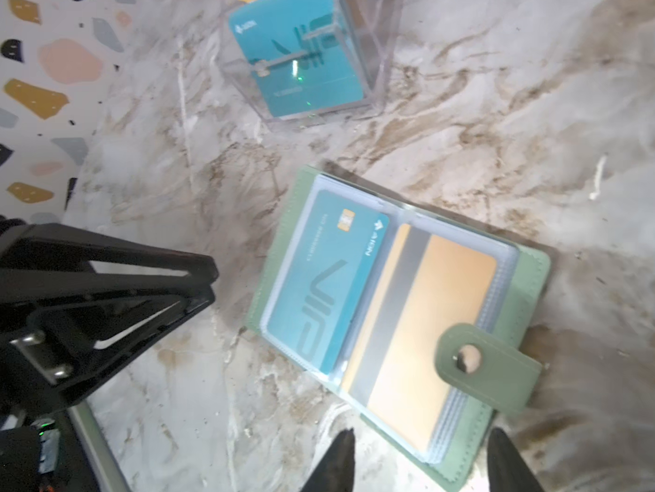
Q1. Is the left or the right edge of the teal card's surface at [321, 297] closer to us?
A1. The right edge

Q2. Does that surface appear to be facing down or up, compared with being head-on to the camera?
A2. Up

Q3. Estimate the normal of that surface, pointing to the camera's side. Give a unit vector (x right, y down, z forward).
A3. (-0.63, -0.23, -0.74)

